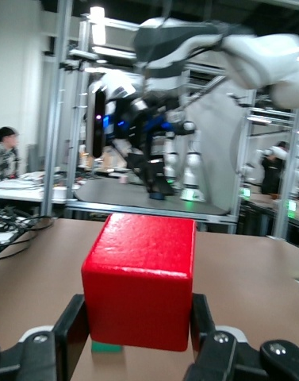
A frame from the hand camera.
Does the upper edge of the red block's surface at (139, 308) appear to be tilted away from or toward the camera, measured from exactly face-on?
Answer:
toward
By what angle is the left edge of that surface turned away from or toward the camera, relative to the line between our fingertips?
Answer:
6 degrees away
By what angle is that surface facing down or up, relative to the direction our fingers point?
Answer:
20 degrees down
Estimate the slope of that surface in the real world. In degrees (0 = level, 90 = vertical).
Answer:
70 degrees
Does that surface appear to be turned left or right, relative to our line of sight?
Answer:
left
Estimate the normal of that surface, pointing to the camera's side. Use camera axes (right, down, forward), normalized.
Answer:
(-0.12, 0.41, -0.90)
